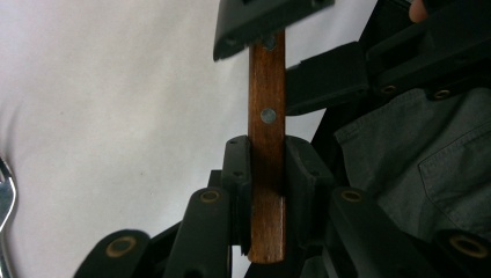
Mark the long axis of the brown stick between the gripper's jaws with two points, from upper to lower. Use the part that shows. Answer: 266,32 and 269,263
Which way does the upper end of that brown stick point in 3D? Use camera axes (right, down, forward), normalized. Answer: [-0.02, -1.00, -0.04]
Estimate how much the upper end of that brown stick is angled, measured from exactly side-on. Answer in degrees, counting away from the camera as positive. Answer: -5
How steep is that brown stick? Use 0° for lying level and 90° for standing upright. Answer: 0 degrees
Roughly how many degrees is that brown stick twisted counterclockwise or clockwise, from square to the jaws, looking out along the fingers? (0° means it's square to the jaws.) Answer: counterclockwise by 1 degree
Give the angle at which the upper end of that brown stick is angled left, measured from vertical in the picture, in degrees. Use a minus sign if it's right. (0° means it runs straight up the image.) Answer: 1
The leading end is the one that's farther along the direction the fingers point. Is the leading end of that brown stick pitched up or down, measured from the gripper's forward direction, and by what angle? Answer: up by 74 degrees
